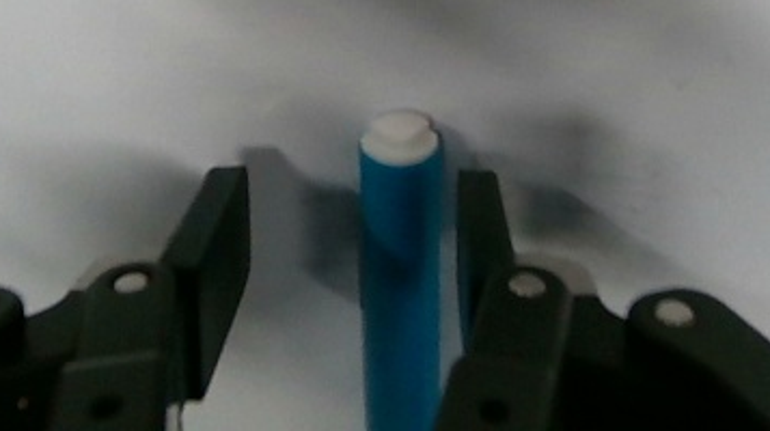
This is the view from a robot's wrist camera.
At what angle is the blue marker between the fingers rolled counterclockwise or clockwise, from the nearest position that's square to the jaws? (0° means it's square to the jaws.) 0 degrees
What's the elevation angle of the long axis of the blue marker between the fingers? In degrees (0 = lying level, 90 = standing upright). 1 degree
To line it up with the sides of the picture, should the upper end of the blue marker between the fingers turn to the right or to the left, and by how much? 0 degrees
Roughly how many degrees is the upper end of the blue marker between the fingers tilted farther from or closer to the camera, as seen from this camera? 33 degrees closer to the camera
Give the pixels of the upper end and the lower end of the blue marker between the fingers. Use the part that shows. (403, 113) and (405, 430)
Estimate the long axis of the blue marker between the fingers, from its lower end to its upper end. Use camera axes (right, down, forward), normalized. [-0.02, -0.88, -0.48]
